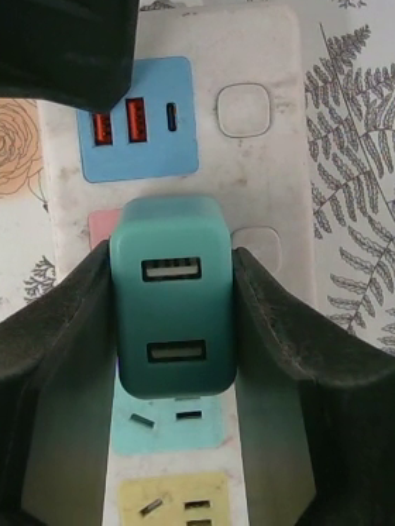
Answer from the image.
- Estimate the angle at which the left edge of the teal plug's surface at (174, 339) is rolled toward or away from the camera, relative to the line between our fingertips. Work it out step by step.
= Normal (right, down, forward): x=0.03, y=0.28, z=-0.96
Line between the fingertips: x=1.00, y=0.00, z=0.03
Result: 0°
